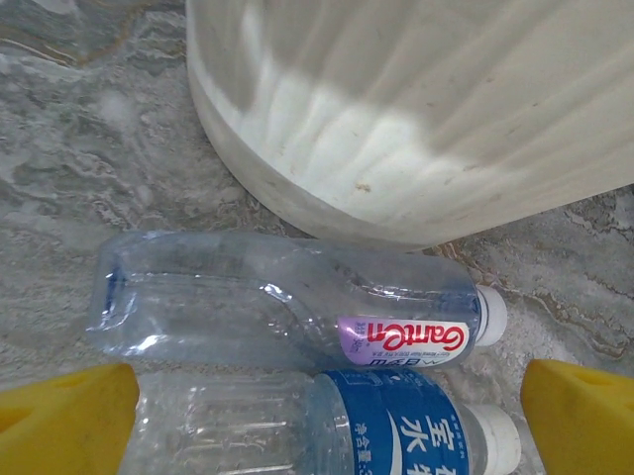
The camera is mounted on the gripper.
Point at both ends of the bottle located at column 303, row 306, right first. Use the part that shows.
column 506, row 319 and column 93, row 292
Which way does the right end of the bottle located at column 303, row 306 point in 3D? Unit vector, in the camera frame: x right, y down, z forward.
x=0.96, y=0.11, z=0.25
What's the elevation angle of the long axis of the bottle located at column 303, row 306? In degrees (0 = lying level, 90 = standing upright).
4 degrees
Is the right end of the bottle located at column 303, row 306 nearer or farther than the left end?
farther
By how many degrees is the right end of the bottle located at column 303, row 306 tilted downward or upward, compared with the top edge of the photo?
4 degrees down
